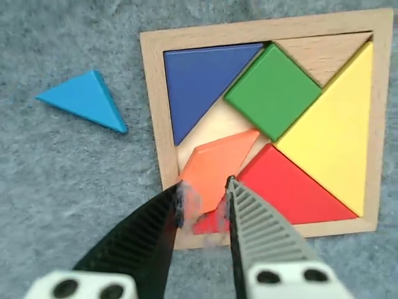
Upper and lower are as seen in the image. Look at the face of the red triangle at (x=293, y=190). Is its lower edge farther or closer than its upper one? farther
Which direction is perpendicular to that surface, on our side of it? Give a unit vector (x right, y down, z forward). [0.01, 0.28, -0.96]
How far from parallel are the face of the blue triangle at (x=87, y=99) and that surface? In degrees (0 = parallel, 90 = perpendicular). 2°
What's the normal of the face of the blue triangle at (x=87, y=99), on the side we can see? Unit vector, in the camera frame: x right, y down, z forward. [0.00, 0.24, -0.97]
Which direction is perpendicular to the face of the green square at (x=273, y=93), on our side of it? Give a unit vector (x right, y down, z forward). [0.02, 0.26, -0.96]
